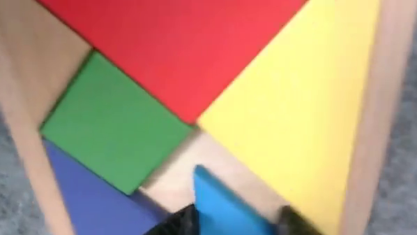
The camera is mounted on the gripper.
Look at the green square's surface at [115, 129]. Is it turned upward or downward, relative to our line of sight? down
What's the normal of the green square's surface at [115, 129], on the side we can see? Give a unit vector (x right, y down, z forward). [-0.13, 0.35, -0.93]
